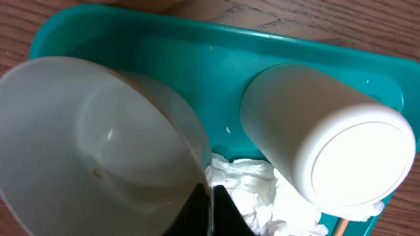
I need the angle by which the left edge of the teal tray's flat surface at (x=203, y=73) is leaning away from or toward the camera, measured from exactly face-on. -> 1 degree toward.
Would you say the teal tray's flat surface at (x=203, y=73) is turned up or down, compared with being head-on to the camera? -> Down.
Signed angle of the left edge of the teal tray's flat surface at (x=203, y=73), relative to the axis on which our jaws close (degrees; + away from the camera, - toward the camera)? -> -3
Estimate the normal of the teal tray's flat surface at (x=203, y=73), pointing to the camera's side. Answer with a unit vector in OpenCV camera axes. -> [0.05, 0.35, -0.93]
